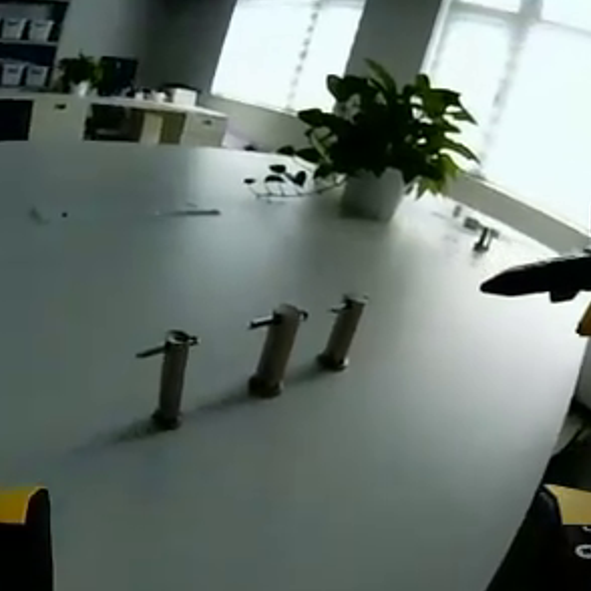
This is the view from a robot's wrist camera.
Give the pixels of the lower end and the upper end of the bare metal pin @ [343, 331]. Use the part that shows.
[330, 368] and [356, 293]
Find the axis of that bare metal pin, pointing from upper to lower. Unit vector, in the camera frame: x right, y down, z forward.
(-0.27, 0.91, 0.32)
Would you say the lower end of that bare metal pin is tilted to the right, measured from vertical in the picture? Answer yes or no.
no
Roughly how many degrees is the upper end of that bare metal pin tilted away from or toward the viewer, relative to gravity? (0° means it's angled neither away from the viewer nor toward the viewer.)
6° away from the viewer
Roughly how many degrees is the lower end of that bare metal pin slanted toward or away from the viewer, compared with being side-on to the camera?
21° away from the viewer
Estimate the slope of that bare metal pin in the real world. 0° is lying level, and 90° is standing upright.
84°
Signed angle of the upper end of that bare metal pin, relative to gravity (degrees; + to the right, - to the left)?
-2
